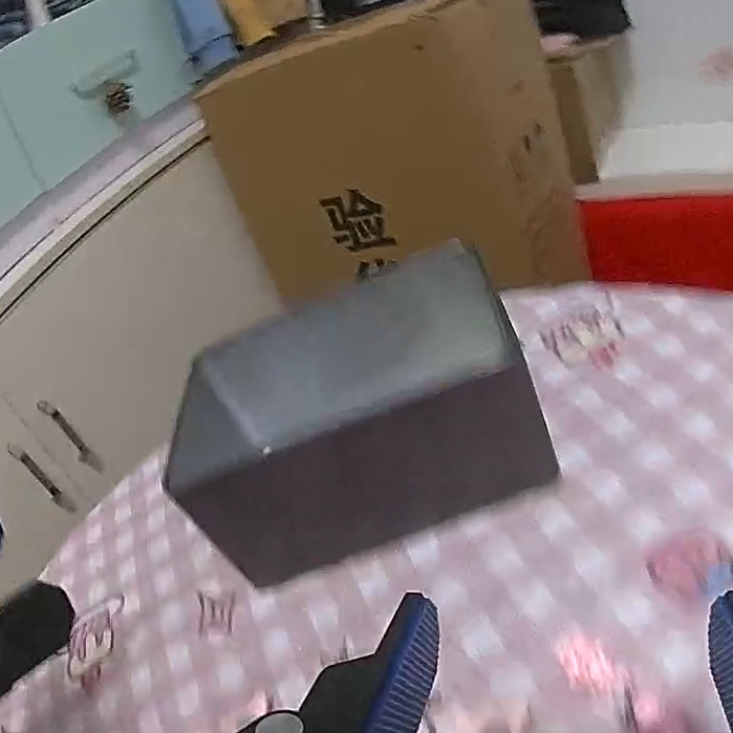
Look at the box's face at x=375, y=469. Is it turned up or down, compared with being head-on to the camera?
Down
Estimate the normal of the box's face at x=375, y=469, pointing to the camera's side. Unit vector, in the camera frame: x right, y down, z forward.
x=0.05, y=0.55, z=-0.83
